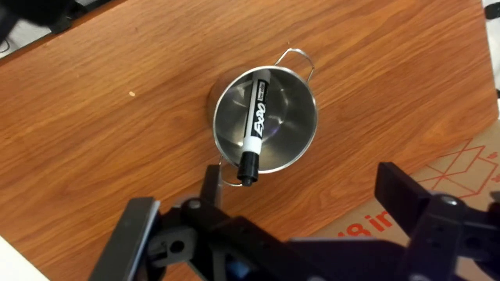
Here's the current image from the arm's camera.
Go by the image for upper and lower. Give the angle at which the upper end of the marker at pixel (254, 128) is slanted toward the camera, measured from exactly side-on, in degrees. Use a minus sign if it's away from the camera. -23
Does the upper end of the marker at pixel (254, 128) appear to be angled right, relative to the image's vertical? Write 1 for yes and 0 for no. 1
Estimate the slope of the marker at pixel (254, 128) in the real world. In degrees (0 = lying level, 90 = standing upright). 33°
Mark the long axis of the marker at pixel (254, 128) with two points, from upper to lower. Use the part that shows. (262, 69) and (246, 186)
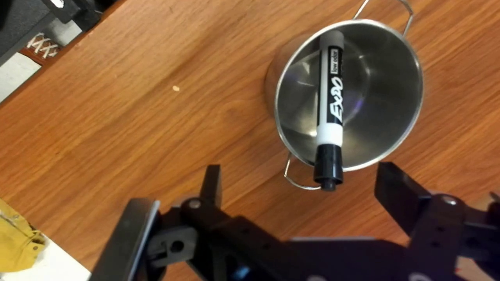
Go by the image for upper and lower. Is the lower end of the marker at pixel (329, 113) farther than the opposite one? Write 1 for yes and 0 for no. 0
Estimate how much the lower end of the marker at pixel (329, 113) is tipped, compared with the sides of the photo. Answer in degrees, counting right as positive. -2
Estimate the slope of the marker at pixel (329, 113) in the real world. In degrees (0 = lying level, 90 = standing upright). 30°
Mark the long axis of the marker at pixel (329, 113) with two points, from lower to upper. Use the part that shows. (327, 190) and (331, 31)
